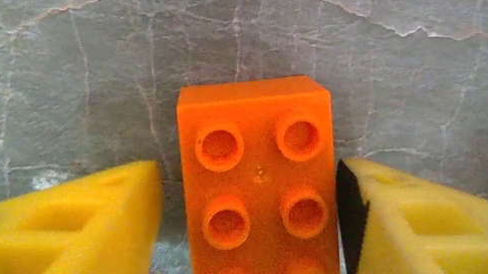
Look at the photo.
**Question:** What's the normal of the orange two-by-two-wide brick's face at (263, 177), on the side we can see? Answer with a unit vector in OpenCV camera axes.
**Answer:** (0.09, 0.30, -0.95)

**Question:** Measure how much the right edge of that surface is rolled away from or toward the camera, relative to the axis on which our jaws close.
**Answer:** Away from the camera by 6°.

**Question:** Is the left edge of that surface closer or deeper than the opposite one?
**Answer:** Closer.

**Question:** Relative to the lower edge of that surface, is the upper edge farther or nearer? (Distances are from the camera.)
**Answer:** Nearer.

